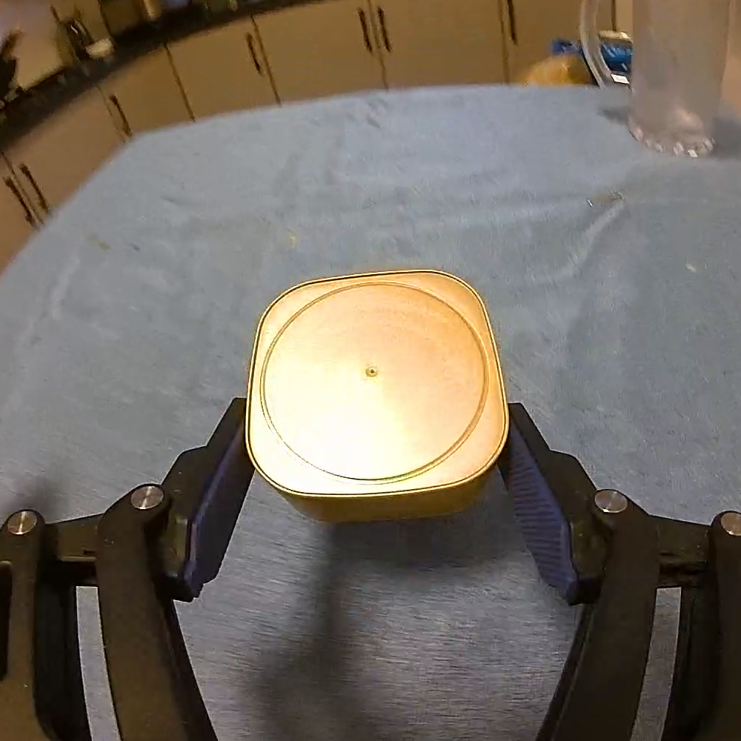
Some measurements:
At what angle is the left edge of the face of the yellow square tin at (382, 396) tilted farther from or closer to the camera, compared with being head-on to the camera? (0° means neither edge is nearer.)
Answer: 6° farther
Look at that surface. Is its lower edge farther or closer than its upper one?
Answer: closer
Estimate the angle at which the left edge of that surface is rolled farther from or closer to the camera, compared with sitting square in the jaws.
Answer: 6° farther
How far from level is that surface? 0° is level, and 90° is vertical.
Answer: 9°
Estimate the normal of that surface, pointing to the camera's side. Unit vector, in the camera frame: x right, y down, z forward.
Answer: (-0.11, -0.46, -0.88)
